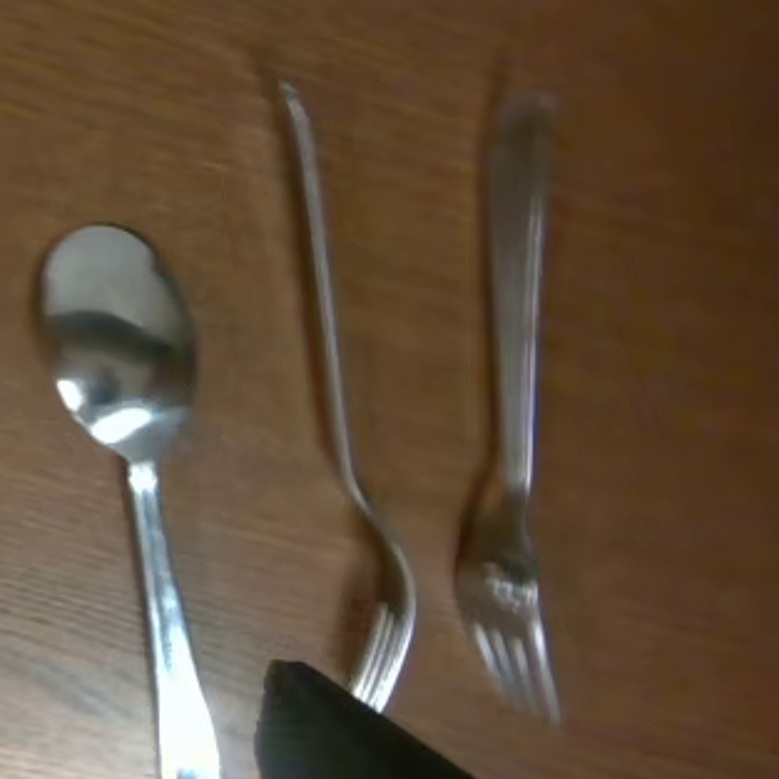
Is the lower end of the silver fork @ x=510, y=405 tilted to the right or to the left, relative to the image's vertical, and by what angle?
left by 3 degrees
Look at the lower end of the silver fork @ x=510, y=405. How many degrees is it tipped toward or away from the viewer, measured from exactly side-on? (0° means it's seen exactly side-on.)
away by 8 degrees
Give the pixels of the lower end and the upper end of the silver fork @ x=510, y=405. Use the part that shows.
x=493, y=710 and x=525, y=95
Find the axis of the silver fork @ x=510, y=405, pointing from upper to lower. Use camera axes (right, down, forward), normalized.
[-0.03, 0.99, 0.11]
